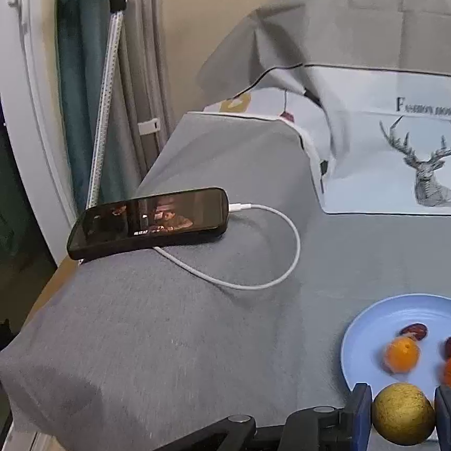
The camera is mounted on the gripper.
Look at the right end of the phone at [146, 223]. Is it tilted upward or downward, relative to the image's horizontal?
up

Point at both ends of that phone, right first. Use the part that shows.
[229, 212] and [65, 239]

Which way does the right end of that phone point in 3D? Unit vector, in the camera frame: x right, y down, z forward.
x=0.99, y=-0.10, z=-0.02

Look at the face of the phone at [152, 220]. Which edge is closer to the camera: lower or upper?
lower

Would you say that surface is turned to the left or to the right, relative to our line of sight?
left

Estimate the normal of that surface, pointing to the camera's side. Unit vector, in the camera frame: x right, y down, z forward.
x=-0.10, y=-0.81, z=-0.57

